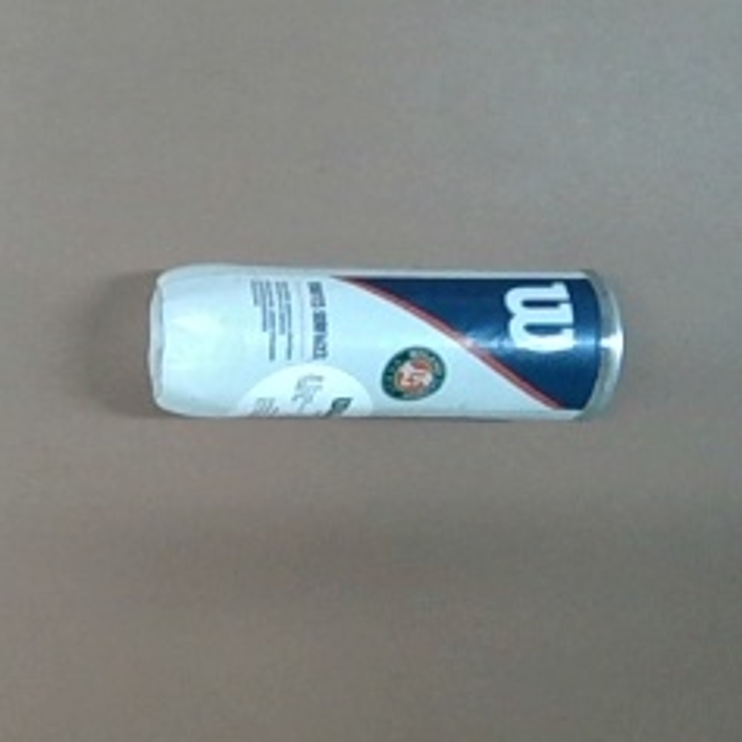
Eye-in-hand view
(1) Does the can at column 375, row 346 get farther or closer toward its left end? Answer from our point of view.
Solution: Closer
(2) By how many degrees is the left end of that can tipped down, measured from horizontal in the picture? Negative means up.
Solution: 0
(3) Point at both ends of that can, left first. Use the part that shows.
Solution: column 151, row 347 and column 621, row 345
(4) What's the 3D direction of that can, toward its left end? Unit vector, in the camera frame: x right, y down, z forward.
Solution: (-0.96, 0.00, -0.28)
